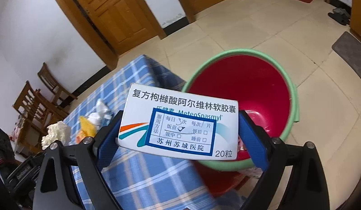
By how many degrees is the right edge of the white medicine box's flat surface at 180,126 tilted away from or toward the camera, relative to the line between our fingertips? 7° away.
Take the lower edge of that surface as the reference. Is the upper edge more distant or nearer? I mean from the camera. More distant.
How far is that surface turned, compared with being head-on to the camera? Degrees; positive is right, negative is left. 7
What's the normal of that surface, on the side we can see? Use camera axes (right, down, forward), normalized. x=0.12, y=-0.31, z=-0.94
